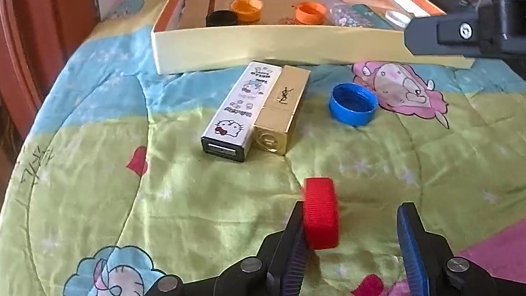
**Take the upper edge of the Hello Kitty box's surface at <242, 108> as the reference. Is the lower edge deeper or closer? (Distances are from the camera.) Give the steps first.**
Normal (right, down, forward): [-0.01, -0.66, -0.75]
Result: Closer.

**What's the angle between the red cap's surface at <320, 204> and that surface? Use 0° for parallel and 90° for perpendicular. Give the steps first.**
Normal (right, down, forward): [-0.12, -0.80, -0.59]
Other normal: [-0.01, -0.66, -0.75]
Result: 14 deg.

